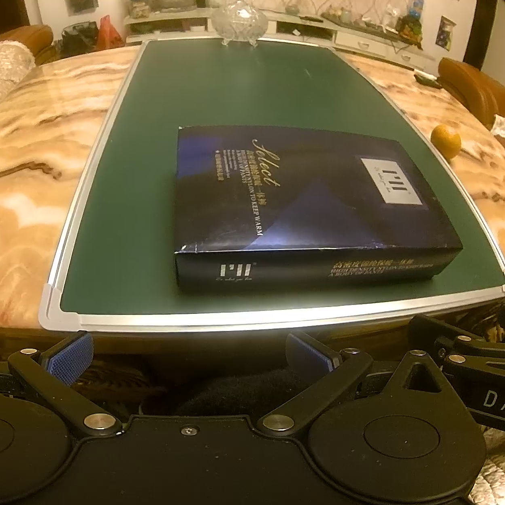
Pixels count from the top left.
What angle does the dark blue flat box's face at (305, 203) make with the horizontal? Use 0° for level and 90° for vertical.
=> 2 deg
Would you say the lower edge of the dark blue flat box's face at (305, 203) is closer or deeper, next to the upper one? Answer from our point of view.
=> closer
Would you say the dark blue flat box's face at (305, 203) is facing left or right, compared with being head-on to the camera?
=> right
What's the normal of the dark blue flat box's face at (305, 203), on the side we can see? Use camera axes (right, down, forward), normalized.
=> [0.13, -0.57, -0.81]
